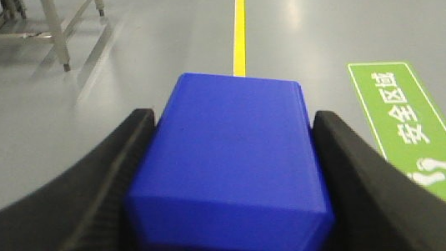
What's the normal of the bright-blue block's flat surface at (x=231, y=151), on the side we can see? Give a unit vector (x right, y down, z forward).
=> (-0.01, -0.83, -0.56)
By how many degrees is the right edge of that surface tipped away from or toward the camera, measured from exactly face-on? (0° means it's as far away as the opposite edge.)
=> 0°
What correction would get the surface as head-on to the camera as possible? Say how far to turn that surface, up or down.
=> turn it 53° down
